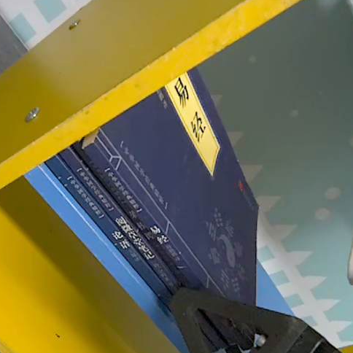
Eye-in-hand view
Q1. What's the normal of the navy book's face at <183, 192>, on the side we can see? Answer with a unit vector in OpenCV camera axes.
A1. (0.86, -0.24, -0.45)

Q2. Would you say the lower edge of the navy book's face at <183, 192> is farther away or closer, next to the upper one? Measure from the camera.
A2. closer

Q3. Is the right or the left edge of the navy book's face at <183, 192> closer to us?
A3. left

